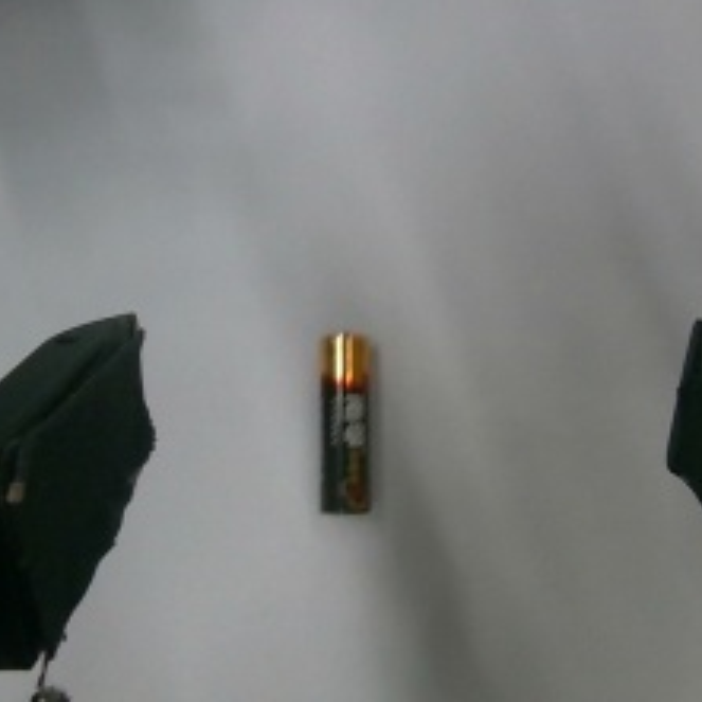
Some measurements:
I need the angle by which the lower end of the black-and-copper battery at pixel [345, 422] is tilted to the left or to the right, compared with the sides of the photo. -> 1 deg right.
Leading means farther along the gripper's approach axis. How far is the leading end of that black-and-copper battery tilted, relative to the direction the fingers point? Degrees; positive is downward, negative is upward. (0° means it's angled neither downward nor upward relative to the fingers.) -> -60
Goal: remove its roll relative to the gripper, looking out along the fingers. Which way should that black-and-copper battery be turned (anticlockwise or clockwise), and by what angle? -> Turn it 2 deg clockwise.
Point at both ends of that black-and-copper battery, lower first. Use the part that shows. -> [347, 513] and [343, 334]
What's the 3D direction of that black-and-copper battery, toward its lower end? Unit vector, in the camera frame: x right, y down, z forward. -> x=0.02, y=0.99, z=-0.16
